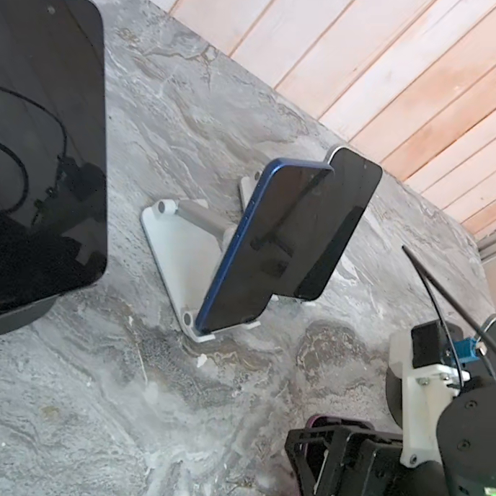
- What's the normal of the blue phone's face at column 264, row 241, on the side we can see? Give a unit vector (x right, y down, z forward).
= (0.58, 0.62, -0.53)
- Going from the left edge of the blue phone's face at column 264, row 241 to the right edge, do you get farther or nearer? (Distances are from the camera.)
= farther
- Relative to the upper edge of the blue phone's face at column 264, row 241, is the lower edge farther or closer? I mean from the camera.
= farther
